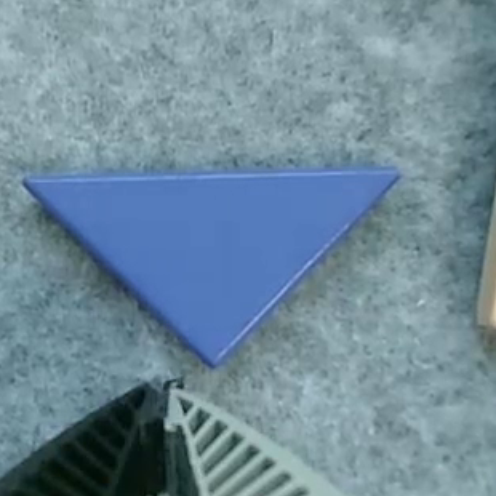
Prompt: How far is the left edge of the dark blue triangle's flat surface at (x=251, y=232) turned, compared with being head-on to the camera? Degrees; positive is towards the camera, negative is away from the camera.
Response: 8

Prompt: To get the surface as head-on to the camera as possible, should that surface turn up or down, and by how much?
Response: Turn it 13 deg down

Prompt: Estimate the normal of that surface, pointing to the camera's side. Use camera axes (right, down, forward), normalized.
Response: [0.13, -0.20, -0.97]

